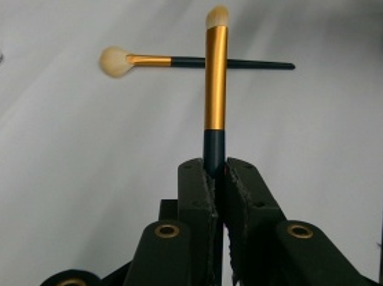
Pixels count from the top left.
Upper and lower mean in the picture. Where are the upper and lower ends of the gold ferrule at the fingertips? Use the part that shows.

(x=217, y=26) and (x=214, y=128)

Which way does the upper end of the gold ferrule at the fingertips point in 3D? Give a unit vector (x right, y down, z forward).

x=0.03, y=-1.00, z=0.04

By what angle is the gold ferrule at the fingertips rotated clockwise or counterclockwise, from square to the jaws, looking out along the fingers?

CW by 2 degrees

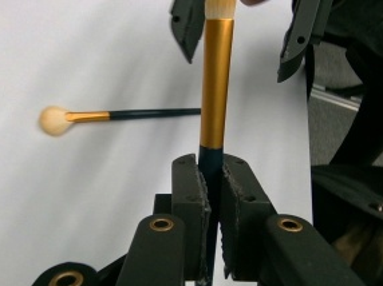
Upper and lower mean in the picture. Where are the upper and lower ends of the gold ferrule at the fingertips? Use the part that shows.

(x=219, y=19) and (x=211, y=148)

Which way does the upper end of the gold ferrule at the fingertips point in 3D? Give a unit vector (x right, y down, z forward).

x=0.02, y=-0.92, z=-0.38

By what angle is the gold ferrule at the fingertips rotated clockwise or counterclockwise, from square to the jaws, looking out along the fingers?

CW by 1 degree

